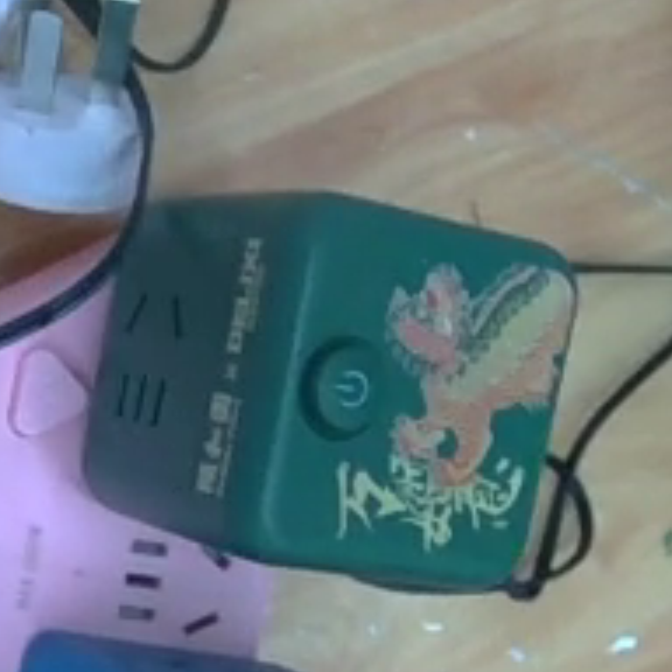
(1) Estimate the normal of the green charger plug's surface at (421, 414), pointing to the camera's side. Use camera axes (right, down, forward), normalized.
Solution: [0.56, 0.06, -0.83]
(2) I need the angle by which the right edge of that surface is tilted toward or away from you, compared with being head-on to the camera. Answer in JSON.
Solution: {"direction": "away", "degrees": 37}
